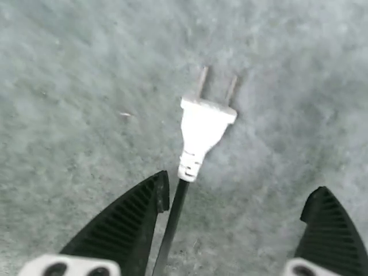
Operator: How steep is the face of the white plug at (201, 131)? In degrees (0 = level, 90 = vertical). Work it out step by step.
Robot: Normal (right, down, forward): x=-0.09, y=0.45, z=-0.89
Up: x=0.03, y=0.43, z=-0.90
Result: 7 deg
